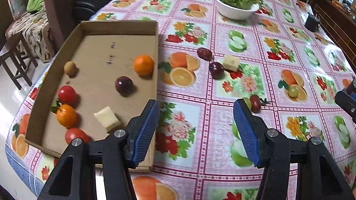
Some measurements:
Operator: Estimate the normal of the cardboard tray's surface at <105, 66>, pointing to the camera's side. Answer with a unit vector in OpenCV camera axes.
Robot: (0.05, -0.53, -0.84)
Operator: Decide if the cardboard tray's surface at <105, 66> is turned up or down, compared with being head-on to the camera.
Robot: up
